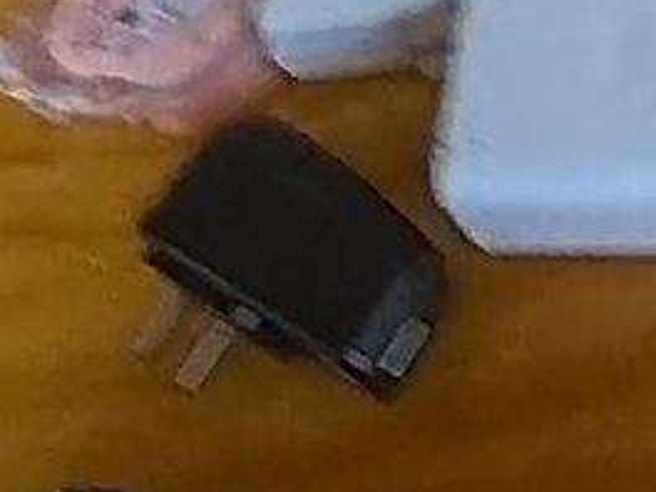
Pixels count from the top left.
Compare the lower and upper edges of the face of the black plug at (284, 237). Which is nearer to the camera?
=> lower
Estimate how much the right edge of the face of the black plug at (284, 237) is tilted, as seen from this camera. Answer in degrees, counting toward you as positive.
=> 21
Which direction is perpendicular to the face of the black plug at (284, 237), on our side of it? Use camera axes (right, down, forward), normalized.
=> [-0.29, -0.46, -0.84]
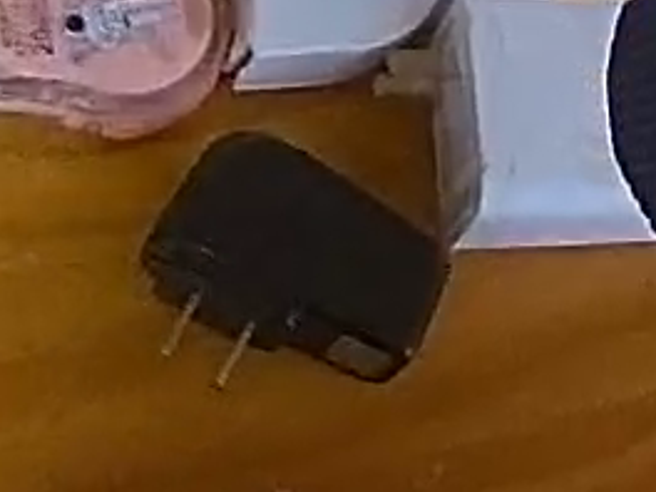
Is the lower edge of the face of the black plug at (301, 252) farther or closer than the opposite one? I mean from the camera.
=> closer
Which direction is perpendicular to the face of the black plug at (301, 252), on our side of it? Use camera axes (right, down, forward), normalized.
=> [0.29, -0.40, -0.87]
